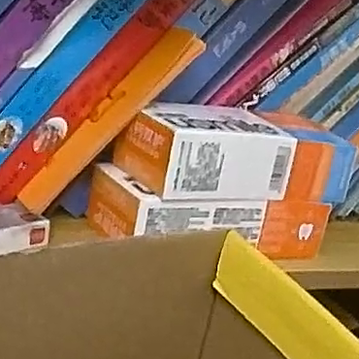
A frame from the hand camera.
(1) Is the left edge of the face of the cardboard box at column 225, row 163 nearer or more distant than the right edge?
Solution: nearer
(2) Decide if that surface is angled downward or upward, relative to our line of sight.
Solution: downward
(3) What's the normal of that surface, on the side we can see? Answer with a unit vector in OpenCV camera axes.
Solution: (0.57, 0.35, -0.75)
